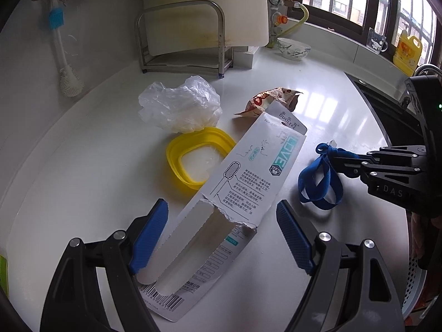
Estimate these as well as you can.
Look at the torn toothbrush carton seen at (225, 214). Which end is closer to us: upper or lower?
Lower
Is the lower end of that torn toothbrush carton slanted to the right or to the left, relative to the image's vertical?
Left
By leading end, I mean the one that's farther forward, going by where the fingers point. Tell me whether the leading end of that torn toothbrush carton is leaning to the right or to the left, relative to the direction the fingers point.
Right
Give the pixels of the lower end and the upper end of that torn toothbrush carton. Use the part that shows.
(148, 308) and (291, 110)
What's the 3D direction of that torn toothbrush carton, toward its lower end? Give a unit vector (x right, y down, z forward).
(-0.58, 0.74, -0.35)
